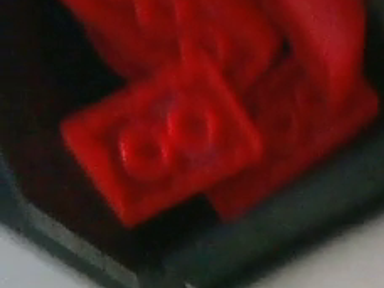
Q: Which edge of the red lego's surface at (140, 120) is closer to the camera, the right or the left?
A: Right.
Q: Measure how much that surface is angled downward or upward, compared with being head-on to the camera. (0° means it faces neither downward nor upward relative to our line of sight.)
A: 6° down.
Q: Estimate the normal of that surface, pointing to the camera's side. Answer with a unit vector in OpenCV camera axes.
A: x=-0.29, y=0.12, z=-0.95
